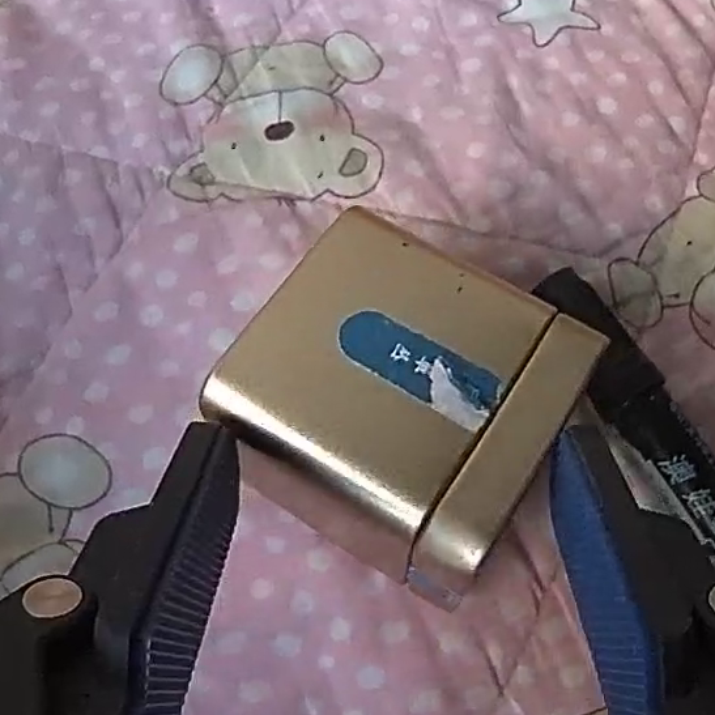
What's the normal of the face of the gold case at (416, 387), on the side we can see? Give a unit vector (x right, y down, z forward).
(-0.01, -0.41, -0.91)
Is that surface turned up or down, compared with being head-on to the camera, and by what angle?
up by 22 degrees
